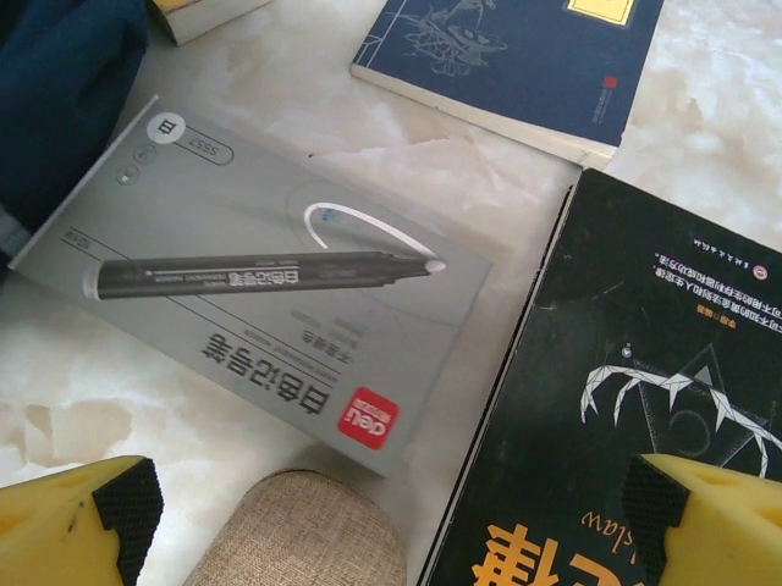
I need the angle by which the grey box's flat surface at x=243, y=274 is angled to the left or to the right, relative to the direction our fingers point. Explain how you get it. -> Normal (right, down, forward): (0.11, -0.30, -0.95)
Fingers: (0.00, -0.43, 0.91)
Result: 9° to the right
